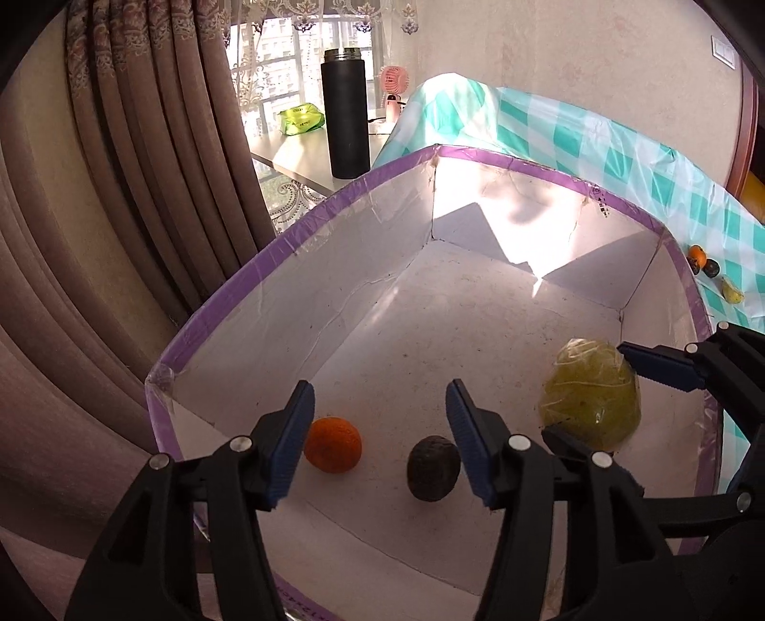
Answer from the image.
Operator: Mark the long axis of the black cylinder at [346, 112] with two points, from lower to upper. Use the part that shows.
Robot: [350, 178] and [342, 48]
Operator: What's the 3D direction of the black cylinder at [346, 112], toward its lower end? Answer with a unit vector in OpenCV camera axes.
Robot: x=0.01, y=0.70, z=0.71
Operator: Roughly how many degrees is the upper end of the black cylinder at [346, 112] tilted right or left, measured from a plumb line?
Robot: Right by 4°.
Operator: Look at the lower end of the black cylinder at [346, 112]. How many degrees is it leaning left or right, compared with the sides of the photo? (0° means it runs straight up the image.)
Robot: Right by 3°.
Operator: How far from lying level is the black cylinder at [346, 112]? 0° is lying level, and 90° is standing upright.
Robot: 85°.
